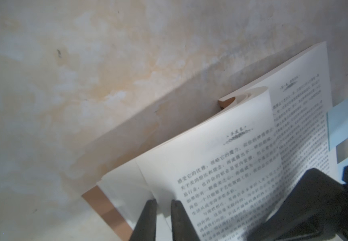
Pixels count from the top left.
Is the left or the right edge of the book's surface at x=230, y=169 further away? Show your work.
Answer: Normal (right, down, forward): [0.31, 0.11, -0.94]
Result: right
